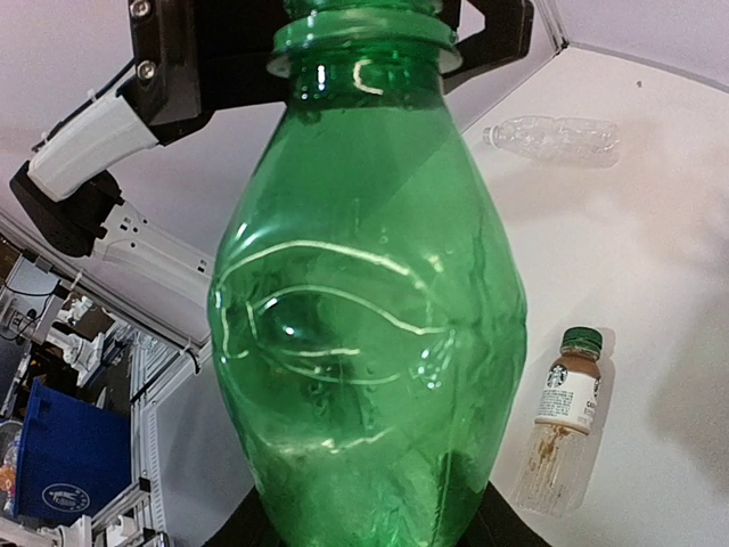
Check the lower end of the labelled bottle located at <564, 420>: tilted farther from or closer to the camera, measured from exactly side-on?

closer

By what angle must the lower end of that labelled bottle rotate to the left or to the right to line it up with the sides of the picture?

turn it right by 13 degrees

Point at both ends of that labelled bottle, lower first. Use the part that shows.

<538, 512> and <582, 327>

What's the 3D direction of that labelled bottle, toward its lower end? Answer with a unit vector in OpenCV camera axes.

x=-0.36, y=0.84, z=-0.40

